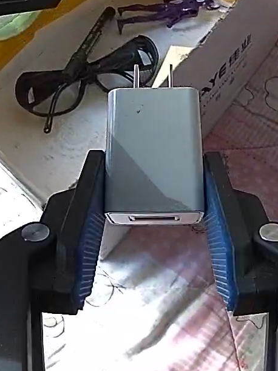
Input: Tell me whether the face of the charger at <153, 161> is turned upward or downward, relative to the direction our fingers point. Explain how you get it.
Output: Normal (right, down, forward): [-0.07, -0.16, -0.98]
Fingers: [0.03, -0.55, 0.84]
Result: Up.
